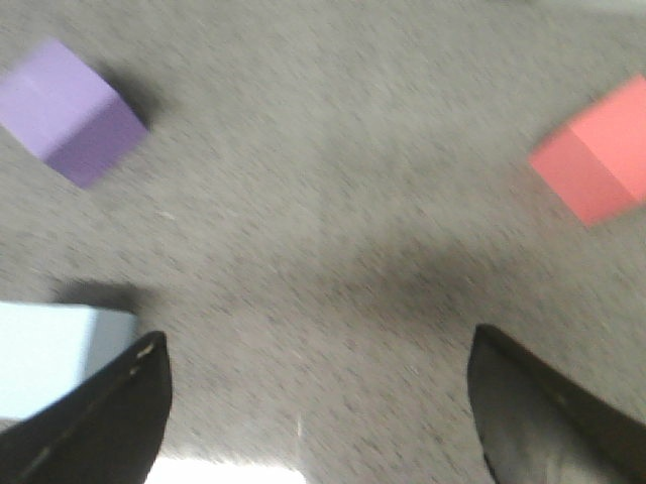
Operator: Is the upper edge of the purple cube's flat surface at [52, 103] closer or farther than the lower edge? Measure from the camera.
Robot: farther
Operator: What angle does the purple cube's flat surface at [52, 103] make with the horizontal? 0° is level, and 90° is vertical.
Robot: 0°
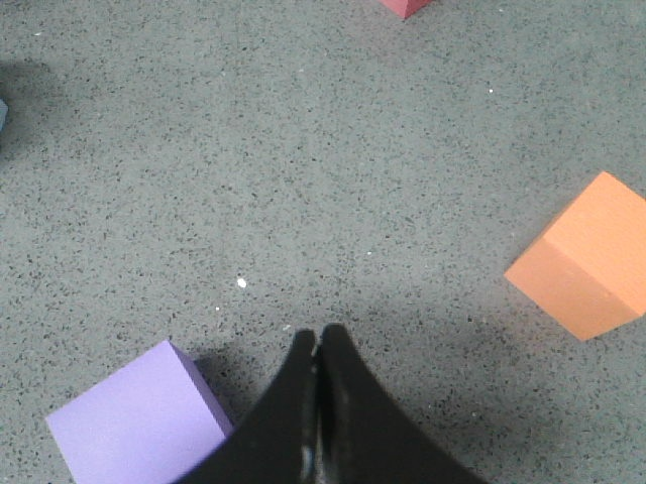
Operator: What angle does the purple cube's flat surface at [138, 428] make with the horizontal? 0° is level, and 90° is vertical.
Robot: 1°
